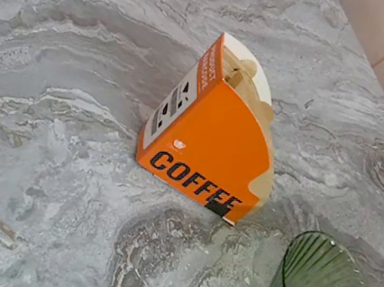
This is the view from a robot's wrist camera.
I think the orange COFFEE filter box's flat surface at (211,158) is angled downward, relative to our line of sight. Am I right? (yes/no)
yes

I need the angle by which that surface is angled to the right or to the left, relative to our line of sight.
11° left

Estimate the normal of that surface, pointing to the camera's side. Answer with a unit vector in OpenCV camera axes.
(-0.16, 0.71, -0.68)

